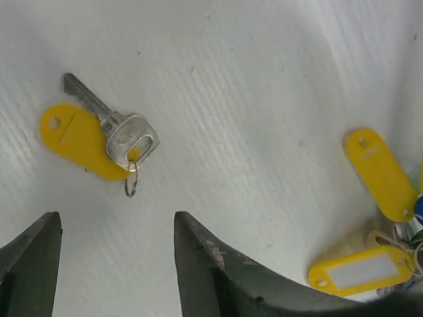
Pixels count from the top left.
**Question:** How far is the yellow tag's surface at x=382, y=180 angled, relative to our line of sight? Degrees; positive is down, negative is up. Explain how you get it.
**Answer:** Normal (right, down, forward): x=0.00, y=0.14, z=-0.99
Result: 12

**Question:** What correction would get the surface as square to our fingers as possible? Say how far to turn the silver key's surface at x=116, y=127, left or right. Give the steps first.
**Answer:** Normal (right, down, forward): x=0.38, y=0.13, z=-0.92
Fingers: x=-0.16, y=-0.75, z=0.64
Result: turn it 12 degrees left

